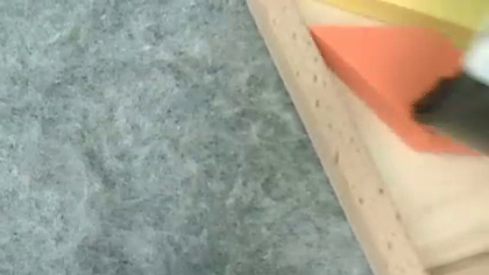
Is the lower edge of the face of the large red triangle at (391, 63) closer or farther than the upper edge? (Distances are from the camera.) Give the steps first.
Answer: Normal (right, down, forward): [0.17, -0.47, -0.86]
Result: Closer.
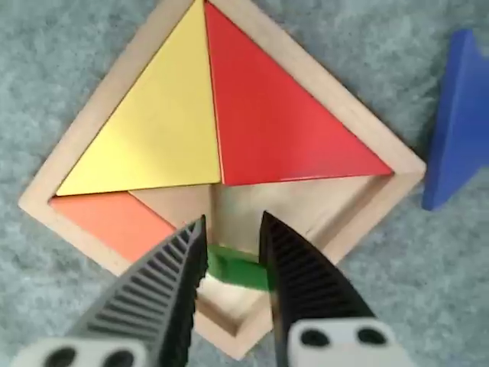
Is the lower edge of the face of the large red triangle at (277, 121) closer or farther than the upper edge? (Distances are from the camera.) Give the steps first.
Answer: Normal (right, down, forward): [0.06, 0.32, -0.95]
Result: Farther.
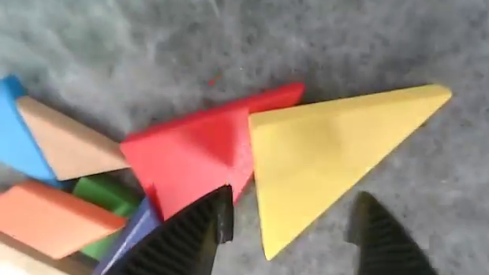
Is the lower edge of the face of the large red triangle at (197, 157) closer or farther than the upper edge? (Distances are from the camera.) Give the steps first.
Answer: Normal (right, down, forward): [-0.07, 0.42, -0.90]
Result: Farther.
